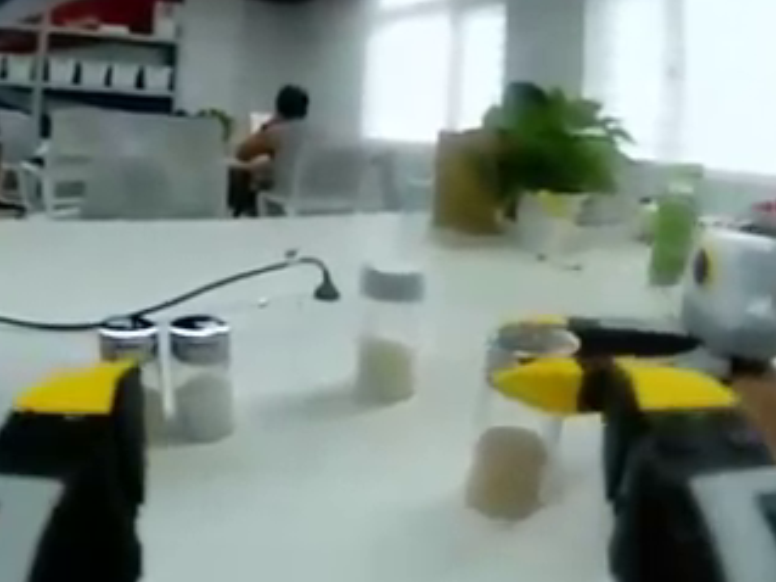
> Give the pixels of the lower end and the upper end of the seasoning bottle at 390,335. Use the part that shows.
382,402 and 397,268
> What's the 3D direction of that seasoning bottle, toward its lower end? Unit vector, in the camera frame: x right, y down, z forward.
[-0.09, 0.95, 0.30]
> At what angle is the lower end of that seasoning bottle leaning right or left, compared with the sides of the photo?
6 degrees left.
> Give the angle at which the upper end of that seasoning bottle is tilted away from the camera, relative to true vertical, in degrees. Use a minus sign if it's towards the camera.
0
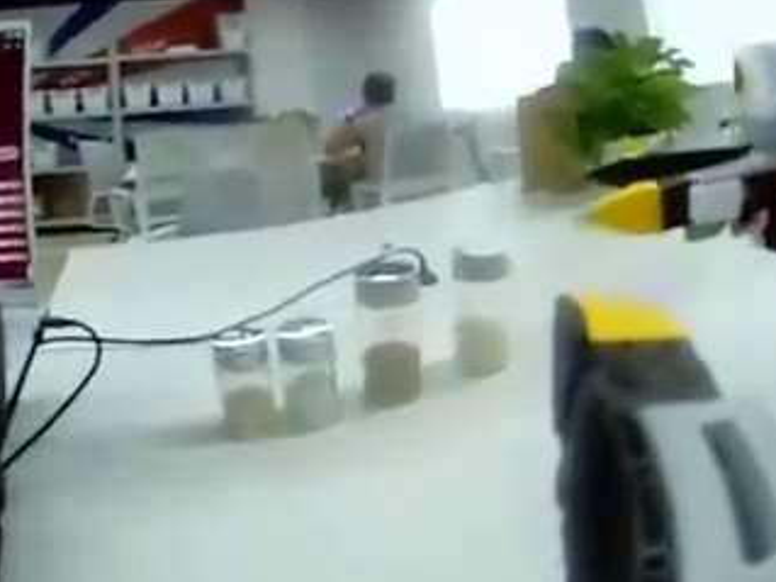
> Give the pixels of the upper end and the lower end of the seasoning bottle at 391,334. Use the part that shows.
385,261 and 395,407
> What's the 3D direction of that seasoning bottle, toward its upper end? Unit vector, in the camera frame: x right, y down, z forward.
[-0.09, -0.92, -0.38]
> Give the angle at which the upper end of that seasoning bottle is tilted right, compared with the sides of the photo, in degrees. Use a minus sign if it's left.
-4
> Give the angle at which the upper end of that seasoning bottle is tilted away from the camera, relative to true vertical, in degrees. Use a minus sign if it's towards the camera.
-2
